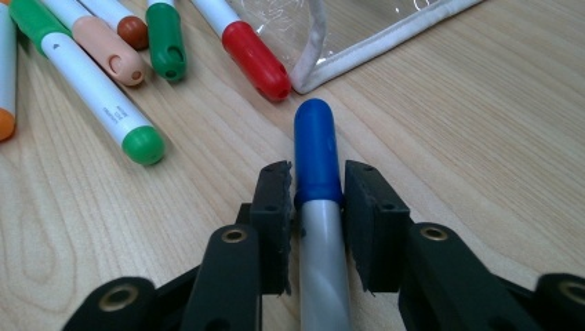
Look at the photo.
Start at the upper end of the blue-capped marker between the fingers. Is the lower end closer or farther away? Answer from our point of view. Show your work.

Ends: lower (326, 330); upper (313, 99)
Axis, upper to lower (right, down, forward): x=0.01, y=0.86, z=-0.50
Result: closer

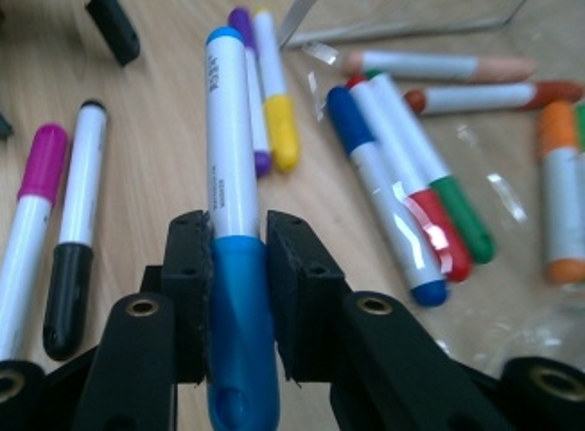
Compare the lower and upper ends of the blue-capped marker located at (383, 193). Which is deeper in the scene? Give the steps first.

Ends: lower (438, 305); upper (332, 89)
Axis, upper to lower (right, down, forward): x=0.30, y=0.87, z=-0.40
Result: upper

